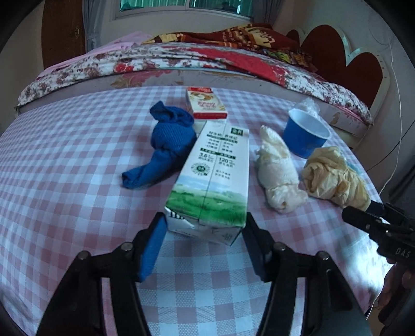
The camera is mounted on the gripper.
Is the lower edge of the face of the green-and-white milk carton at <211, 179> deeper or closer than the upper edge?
Closer.
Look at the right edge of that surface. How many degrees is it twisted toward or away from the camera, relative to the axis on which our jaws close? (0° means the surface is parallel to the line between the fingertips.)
3 deg away.
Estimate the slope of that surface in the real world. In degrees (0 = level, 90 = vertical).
2 deg.
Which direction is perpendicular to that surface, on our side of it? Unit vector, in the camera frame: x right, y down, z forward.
(0.09, -0.69, -0.72)
